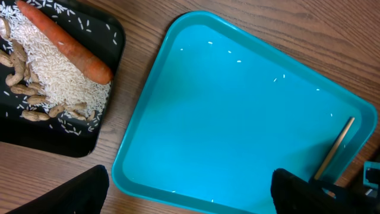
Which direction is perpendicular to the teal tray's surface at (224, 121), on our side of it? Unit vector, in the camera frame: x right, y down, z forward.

(0.15, 0.32, -0.94)

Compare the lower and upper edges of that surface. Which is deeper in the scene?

The lower edge.

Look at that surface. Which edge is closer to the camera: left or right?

The left edge.

